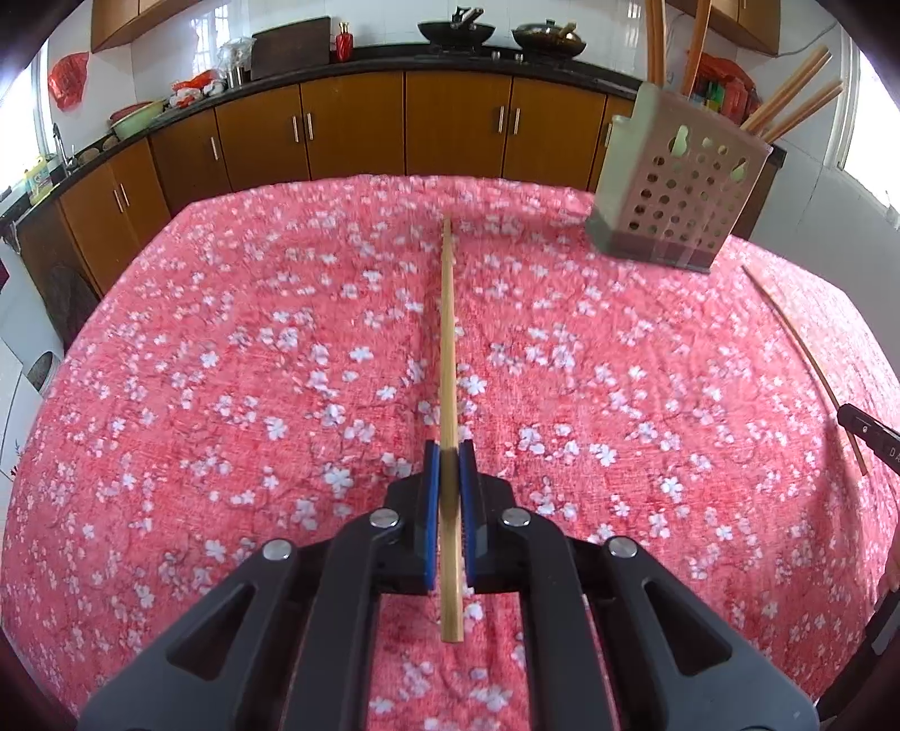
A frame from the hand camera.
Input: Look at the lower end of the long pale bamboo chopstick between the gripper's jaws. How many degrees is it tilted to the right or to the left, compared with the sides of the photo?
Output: 1° right
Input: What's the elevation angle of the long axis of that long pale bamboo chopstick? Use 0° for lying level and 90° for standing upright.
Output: 3°
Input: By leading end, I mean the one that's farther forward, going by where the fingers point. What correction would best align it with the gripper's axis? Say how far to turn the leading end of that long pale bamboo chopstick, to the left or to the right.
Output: 0°
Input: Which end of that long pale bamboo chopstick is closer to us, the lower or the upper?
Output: lower
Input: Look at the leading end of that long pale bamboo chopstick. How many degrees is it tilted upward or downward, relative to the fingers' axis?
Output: 33° up
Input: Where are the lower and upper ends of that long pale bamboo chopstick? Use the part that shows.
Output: column 451, row 642 and column 446, row 217
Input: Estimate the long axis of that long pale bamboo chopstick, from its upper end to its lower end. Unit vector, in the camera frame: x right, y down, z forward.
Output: (0.01, 0.74, -0.67)
